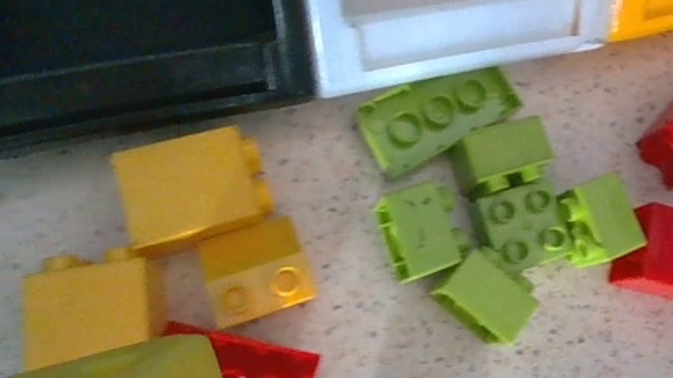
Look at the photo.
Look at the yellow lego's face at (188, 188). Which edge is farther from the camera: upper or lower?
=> the upper edge
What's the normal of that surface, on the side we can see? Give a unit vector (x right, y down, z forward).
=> [0.05, -0.20, -0.98]
